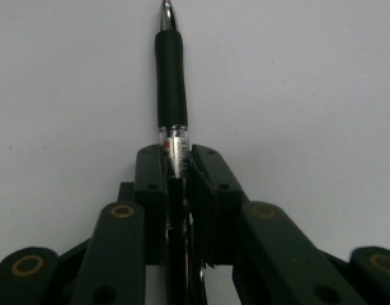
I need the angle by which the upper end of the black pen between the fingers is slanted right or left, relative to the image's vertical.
Left by 4 degrees

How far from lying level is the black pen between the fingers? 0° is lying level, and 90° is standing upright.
4 degrees

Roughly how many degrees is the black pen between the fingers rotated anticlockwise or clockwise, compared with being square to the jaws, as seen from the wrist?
Anticlockwise by 3 degrees

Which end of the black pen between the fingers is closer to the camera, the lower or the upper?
Lower

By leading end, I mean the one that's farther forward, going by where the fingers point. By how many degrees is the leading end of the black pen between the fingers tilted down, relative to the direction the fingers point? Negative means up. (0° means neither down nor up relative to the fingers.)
-63

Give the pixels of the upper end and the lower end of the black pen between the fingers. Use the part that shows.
[165, 0] and [177, 178]

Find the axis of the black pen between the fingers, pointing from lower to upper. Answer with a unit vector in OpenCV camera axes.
[-0.08, -0.98, 0.15]

